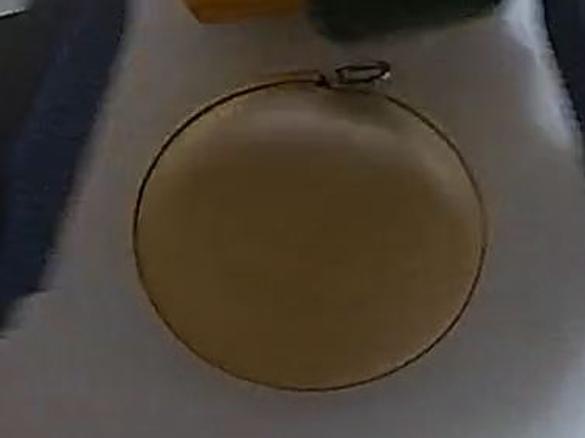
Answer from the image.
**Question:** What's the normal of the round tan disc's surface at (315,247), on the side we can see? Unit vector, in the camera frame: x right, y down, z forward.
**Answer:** (-0.02, 0.36, -0.93)

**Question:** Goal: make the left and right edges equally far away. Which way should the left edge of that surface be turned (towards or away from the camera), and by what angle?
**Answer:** 0°

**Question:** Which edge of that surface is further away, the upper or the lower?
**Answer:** lower

